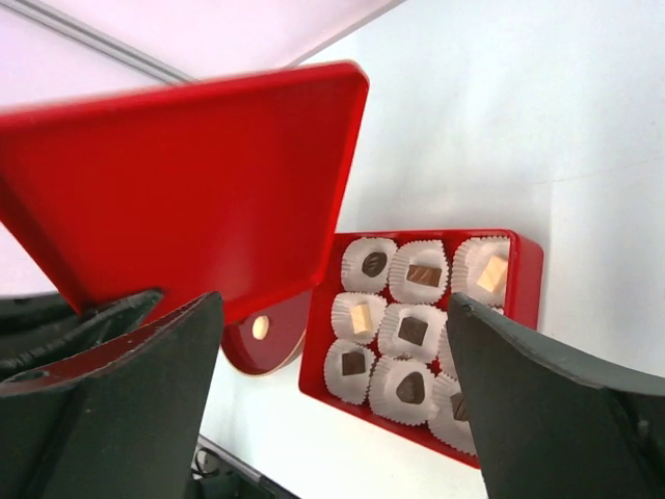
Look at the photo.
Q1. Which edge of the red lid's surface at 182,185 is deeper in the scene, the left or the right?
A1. right

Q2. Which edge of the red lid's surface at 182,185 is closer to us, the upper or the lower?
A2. upper

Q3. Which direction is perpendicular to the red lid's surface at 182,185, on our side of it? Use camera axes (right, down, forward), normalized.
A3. (0.45, 0.76, -0.48)

